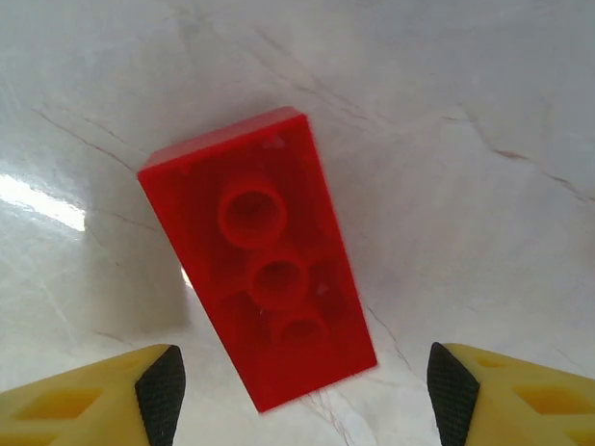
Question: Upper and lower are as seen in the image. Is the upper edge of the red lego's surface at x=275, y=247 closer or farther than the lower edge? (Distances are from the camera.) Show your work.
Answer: Normal (right, down, forward): x=0.16, y=0.36, z=-0.92
Result: Closer.

